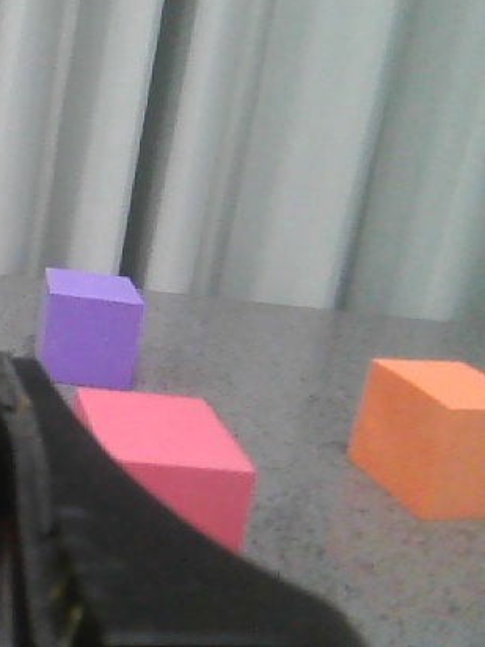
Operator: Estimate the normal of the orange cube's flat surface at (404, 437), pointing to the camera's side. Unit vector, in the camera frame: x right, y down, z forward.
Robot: x=-0.83, y=-0.02, z=-0.56
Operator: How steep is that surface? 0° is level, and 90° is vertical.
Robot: 89°
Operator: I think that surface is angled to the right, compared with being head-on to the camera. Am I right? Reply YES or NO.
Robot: NO
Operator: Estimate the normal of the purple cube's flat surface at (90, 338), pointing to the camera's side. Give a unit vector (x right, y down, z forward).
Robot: x=0.29, y=0.34, z=-0.90
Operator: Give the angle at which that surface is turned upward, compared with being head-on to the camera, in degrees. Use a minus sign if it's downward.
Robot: -21
